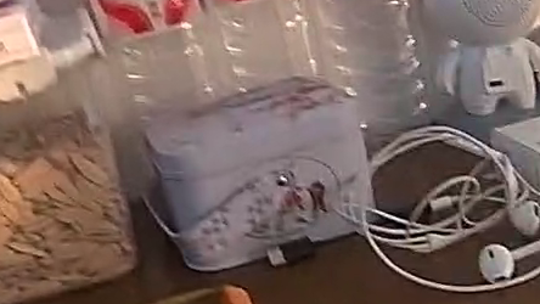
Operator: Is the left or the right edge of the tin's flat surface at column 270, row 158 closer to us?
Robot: left
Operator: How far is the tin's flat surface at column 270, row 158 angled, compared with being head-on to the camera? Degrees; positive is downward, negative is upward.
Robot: 3
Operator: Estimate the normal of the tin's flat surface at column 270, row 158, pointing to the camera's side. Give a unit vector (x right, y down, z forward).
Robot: [0.31, 0.04, -0.95]
